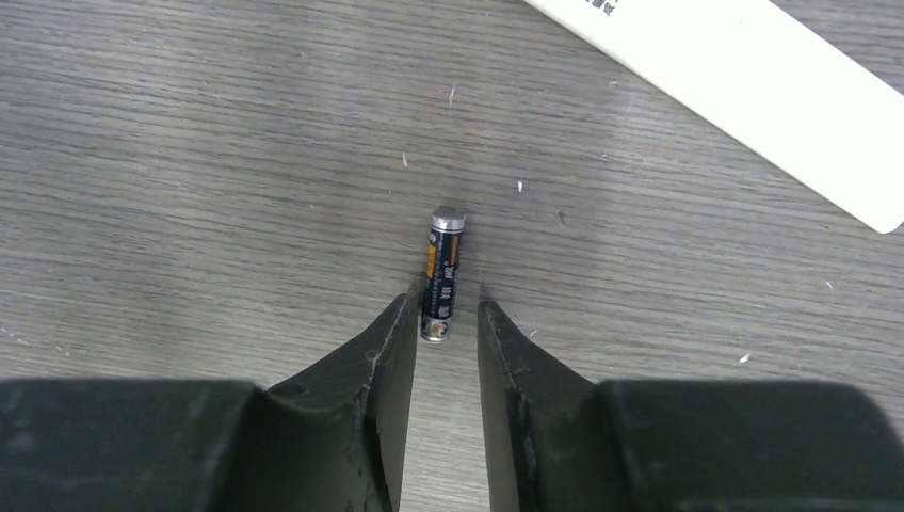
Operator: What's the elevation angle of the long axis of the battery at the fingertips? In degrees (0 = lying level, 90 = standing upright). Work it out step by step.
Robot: Ends: upper 450,206; lower 433,342
Axis, lower to upper (right, down, forward): x=0.12, y=-0.93, z=-0.35
Up: x=-0.08, y=0.37, z=-0.93
Result: 1 degree
